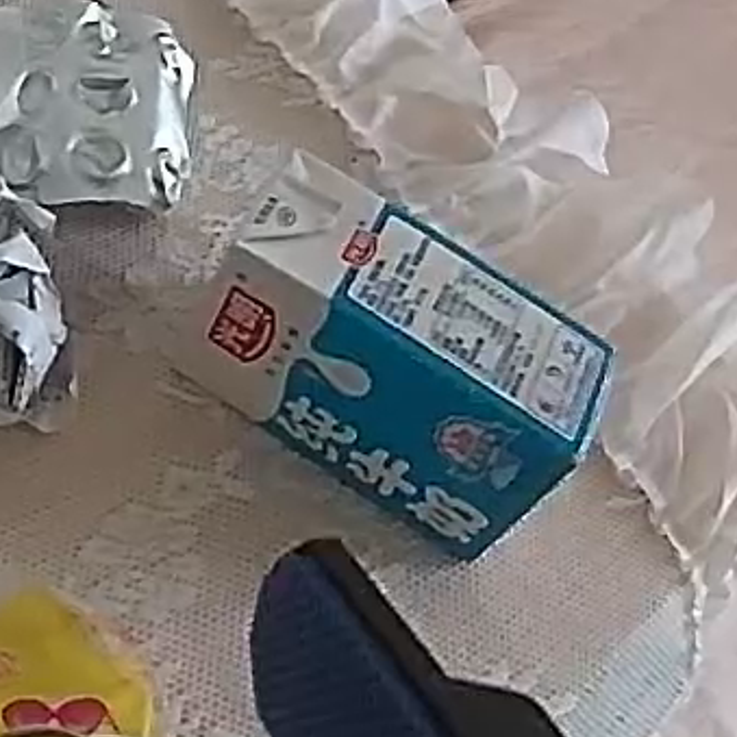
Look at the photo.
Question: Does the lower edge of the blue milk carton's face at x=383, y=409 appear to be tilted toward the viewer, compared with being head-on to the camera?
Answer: no

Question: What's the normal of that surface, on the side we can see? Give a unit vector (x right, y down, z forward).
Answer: (-0.37, 0.67, -0.64)

